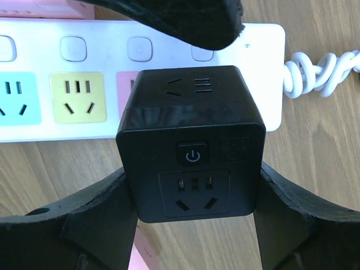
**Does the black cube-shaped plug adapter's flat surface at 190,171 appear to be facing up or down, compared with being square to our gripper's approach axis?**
Up.

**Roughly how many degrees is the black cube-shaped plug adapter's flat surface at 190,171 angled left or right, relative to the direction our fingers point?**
Right by 5°.

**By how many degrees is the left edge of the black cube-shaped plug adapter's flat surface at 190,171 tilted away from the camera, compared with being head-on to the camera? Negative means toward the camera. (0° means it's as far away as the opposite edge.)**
-3

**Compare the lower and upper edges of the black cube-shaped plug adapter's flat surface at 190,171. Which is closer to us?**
Upper.

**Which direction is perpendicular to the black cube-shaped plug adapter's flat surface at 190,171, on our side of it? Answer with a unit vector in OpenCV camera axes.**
(0.00, 0.60, -0.80)

